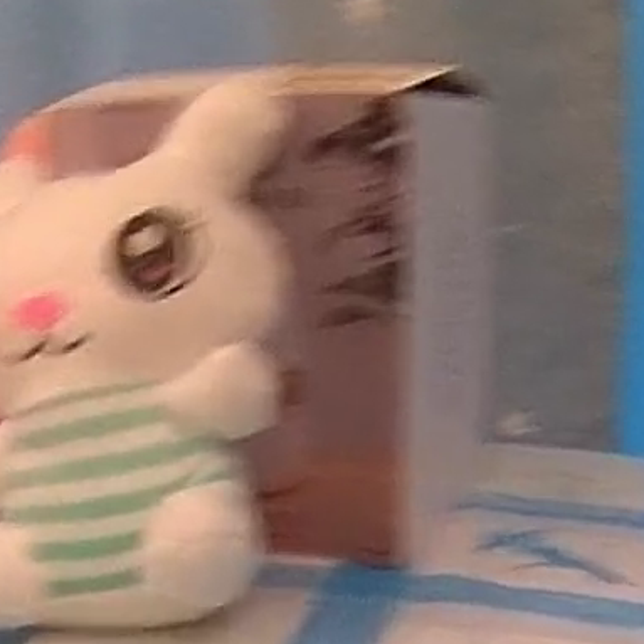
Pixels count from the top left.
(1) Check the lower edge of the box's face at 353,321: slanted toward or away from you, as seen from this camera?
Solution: away
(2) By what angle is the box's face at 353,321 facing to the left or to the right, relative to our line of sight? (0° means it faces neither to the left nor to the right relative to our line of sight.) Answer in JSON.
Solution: {"direction": "right", "degrees": 2}
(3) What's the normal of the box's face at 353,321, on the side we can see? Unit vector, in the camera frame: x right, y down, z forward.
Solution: [0.01, 0.15, -0.99]
